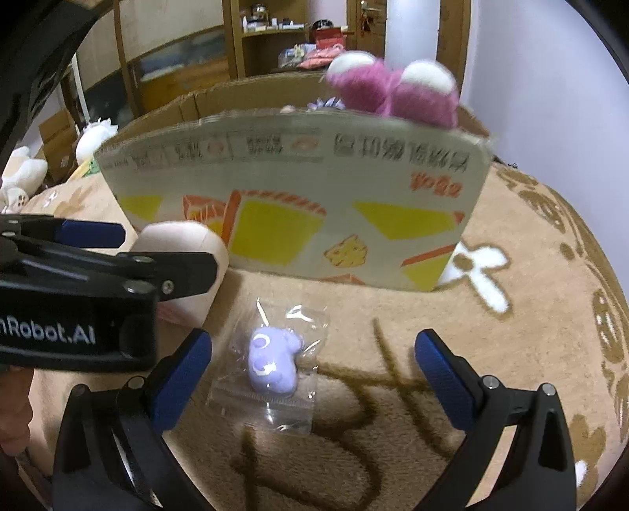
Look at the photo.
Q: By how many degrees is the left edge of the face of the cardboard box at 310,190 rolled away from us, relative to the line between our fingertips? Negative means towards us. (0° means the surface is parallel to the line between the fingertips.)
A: 10
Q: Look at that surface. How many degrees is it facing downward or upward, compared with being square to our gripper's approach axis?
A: 37 deg downward
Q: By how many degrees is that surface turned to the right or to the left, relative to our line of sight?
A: 13 deg to the left
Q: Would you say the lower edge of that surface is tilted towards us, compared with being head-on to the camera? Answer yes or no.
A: no
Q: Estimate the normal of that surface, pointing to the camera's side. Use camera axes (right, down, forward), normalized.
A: x=-0.17, y=0.76, z=-0.62
